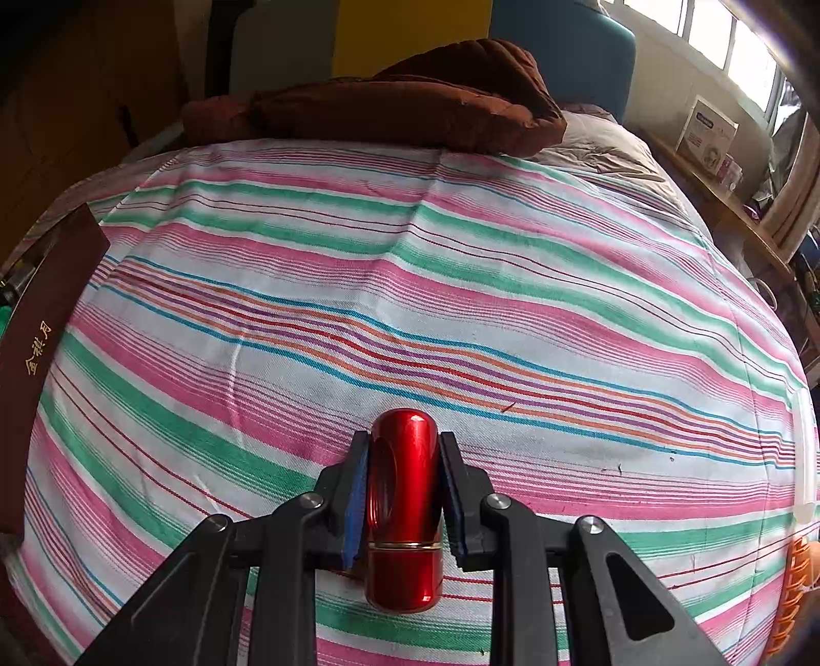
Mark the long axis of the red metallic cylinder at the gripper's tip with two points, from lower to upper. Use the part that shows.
(403, 612) and (404, 408)
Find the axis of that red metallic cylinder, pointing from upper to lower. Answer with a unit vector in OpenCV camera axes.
x=0.01, y=0.82, z=-0.57
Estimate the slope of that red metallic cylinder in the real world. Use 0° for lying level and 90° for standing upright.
1°
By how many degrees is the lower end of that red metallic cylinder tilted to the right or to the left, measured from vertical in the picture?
0°
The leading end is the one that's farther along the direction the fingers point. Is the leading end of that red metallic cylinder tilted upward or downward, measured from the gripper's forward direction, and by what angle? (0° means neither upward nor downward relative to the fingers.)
45° up
